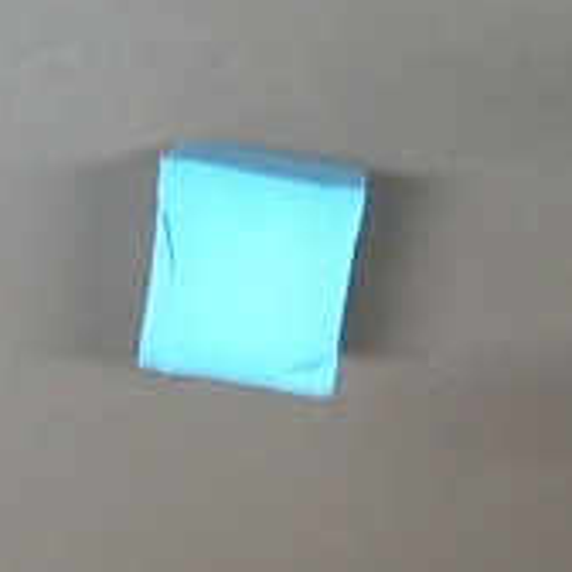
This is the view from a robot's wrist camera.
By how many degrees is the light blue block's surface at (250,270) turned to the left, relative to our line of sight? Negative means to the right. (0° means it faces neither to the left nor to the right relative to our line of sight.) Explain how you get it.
Normal (right, down, forward): x=-0.02, y=0.17, z=-0.98
Result: 3

